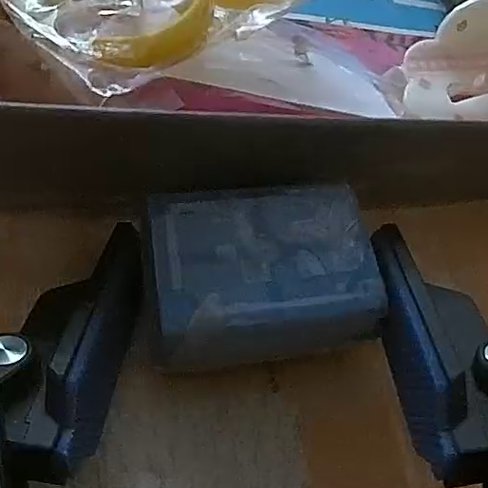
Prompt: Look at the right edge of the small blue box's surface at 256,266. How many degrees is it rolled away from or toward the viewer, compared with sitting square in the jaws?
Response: Away from the viewer by 8 deg

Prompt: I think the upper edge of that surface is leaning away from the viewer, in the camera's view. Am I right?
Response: Yep

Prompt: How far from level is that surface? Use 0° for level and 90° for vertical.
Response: 6 deg

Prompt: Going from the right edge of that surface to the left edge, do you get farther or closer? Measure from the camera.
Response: Closer

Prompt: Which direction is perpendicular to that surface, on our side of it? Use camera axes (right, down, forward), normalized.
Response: [0.14, -0.45, -0.88]

